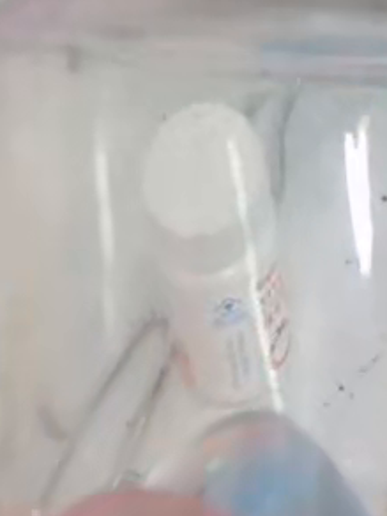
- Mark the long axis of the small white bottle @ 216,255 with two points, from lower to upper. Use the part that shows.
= 242,411 and 190,103
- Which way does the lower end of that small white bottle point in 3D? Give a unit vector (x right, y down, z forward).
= [0.18, 0.98, -0.05]
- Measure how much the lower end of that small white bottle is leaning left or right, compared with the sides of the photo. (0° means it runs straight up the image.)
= 10 degrees right
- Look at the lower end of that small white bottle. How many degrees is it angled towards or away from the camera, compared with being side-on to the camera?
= 3 degrees towards the camera
